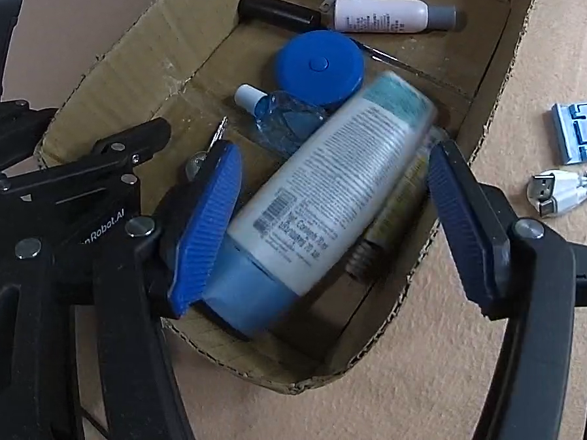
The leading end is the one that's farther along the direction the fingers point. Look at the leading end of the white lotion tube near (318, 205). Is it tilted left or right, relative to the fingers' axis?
right

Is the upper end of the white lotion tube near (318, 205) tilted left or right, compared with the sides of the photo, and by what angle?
right by 38 degrees

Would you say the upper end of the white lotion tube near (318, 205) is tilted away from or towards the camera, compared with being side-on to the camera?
away

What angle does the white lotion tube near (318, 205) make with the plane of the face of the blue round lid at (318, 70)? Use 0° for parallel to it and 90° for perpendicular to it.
1 degree

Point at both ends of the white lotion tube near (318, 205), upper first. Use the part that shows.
(408, 83) and (223, 320)

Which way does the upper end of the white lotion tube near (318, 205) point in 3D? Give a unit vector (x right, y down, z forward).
[0.61, -0.78, 0.09]

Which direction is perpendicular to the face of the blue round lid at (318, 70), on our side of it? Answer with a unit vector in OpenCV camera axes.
[-0.14, -0.19, -0.97]

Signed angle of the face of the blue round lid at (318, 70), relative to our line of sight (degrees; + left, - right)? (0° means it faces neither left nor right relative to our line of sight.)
6

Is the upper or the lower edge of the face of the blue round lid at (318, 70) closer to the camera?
lower

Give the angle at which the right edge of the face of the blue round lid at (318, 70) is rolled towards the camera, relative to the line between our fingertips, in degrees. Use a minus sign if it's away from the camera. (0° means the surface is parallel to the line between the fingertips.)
3

